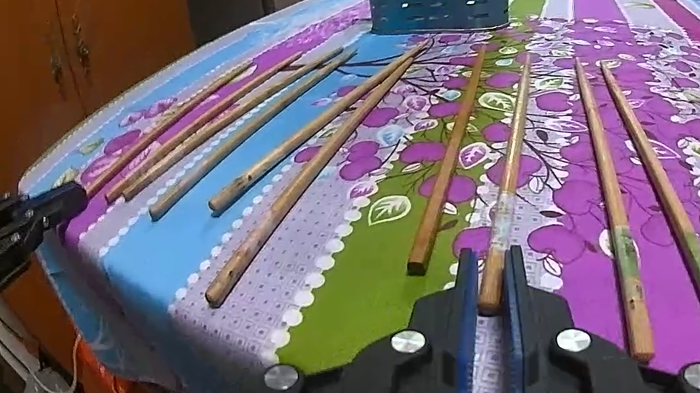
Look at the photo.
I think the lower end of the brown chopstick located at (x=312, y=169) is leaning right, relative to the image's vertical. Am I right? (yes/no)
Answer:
no
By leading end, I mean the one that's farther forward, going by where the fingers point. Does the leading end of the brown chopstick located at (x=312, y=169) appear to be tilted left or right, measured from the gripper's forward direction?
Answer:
right
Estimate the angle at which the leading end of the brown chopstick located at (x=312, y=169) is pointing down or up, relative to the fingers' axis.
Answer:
up by 19 degrees
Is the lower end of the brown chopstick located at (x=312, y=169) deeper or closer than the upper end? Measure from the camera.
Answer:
closer
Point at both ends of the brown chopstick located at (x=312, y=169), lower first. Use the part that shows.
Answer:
(x=211, y=306) and (x=427, y=42)
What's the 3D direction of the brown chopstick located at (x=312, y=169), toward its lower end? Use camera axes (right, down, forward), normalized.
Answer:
x=-0.40, y=0.61, z=-0.68
